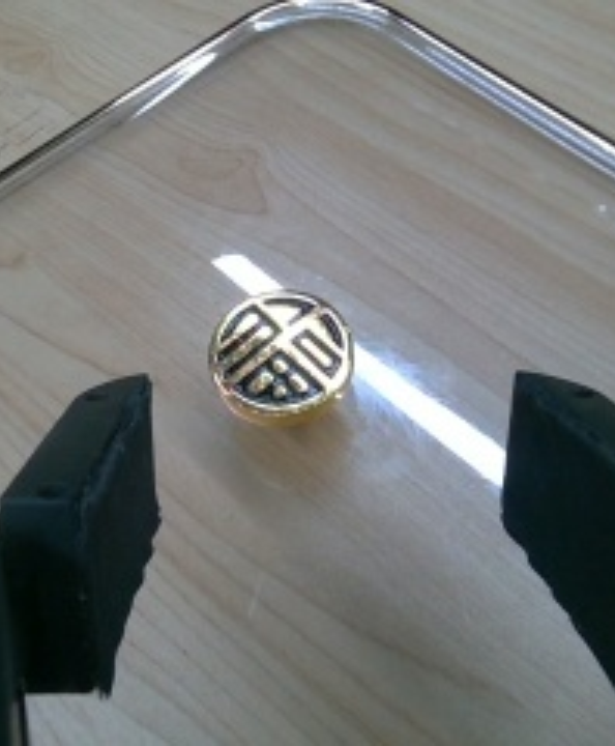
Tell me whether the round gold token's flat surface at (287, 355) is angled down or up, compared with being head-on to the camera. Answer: Up.
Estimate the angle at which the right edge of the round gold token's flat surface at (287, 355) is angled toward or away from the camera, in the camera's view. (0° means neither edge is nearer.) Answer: Toward by 5°.
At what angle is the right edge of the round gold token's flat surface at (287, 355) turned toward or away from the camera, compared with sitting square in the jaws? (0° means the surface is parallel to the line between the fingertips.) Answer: Toward by 6°.
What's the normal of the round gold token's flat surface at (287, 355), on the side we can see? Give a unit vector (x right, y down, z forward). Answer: (-0.05, -0.39, -0.92)
